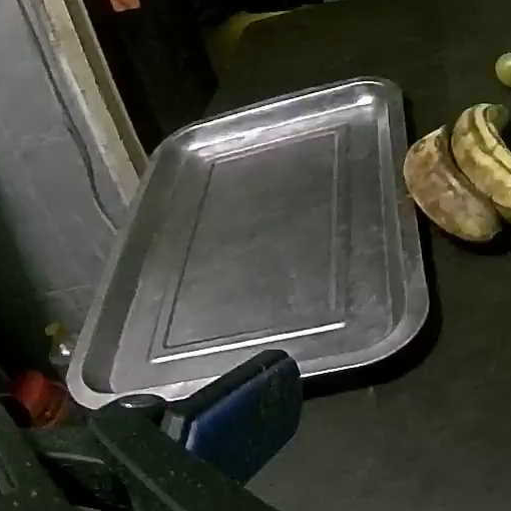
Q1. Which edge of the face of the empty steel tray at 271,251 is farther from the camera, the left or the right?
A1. Left

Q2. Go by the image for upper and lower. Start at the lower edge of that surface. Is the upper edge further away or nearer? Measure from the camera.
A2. Further away

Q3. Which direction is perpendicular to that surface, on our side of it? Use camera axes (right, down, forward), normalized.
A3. [-0.36, -0.75, -0.56]

